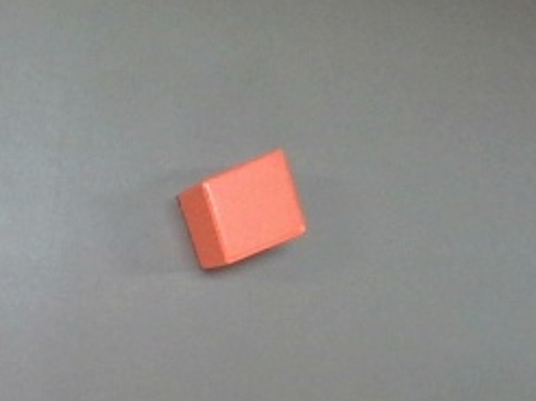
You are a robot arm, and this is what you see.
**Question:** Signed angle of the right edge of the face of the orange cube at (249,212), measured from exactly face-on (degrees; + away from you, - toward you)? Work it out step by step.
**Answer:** Normal (right, down, forward): (0.37, -0.12, -0.92)
Result: 21

